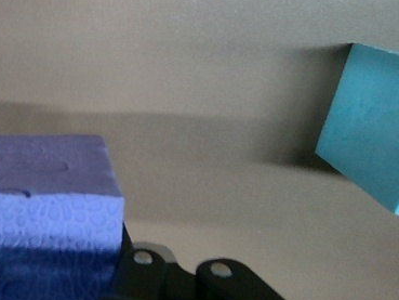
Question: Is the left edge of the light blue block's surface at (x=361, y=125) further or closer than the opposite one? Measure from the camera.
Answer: Further

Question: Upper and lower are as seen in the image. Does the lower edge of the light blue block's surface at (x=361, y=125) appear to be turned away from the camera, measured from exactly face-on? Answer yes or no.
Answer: No

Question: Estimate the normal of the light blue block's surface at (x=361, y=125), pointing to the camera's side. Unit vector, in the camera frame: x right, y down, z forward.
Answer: x=-0.92, y=-0.14, z=-0.37

